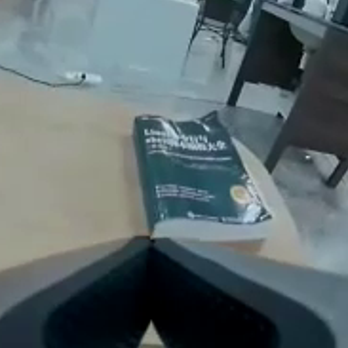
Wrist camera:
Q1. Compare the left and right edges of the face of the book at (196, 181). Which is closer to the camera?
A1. left

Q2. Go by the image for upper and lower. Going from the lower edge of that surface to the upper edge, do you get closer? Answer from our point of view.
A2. no

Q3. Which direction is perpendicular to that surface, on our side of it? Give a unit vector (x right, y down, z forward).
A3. [0.27, -0.73, -0.63]

